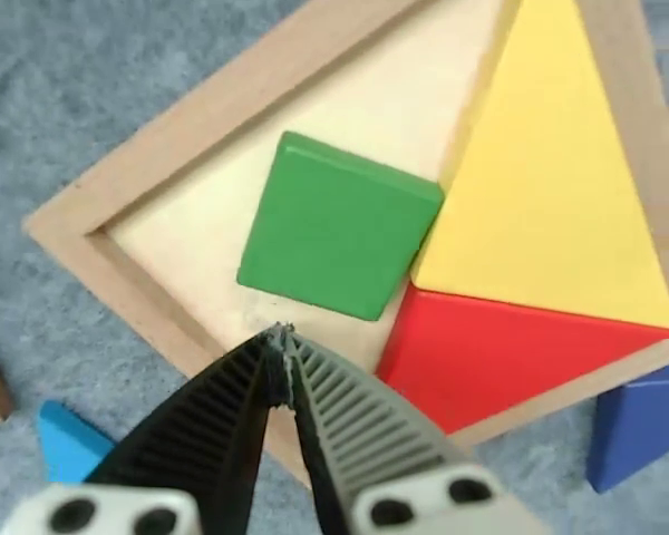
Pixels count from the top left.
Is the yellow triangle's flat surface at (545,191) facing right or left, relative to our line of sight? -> Right
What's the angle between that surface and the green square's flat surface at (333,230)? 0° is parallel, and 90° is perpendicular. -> 2°
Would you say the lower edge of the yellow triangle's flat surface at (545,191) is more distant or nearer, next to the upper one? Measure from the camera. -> More distant
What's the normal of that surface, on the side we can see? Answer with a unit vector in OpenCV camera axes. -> [0.07, 0.52, -0.85]
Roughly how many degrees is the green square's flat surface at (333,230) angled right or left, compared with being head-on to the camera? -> Right by 3°
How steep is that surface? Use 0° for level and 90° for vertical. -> 2°
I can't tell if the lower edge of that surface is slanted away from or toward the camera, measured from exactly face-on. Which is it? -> Away from the camera
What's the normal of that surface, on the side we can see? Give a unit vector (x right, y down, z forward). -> [0.05, 0.51, -0.86]
